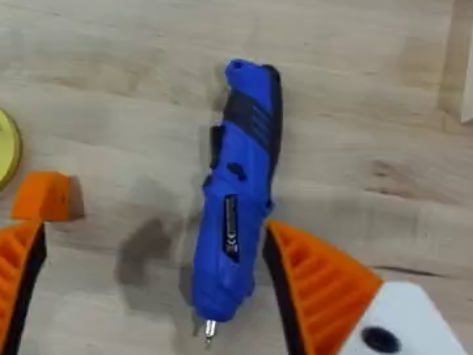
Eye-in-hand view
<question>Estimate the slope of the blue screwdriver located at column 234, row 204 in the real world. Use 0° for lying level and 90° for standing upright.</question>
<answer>3 degrees</answer>
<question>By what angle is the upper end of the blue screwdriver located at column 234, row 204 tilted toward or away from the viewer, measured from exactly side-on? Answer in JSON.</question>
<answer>{"direction": "away", "degrees": 8}</answer>
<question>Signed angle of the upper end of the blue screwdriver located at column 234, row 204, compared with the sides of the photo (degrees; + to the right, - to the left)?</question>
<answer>11</answer>
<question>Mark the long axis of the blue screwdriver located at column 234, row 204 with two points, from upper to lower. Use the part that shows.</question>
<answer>column 261, row 61 and column 208, row 345</answer>
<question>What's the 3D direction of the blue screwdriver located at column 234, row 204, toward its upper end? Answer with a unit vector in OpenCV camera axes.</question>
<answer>x=0.17, y=-0.97, z=0.19</answer>
